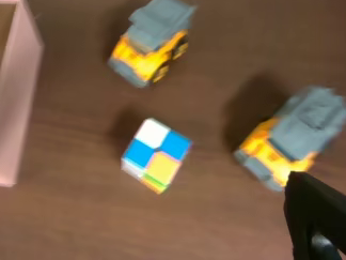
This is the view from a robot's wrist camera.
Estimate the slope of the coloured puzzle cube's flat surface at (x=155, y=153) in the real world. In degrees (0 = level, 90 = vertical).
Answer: 1 deg
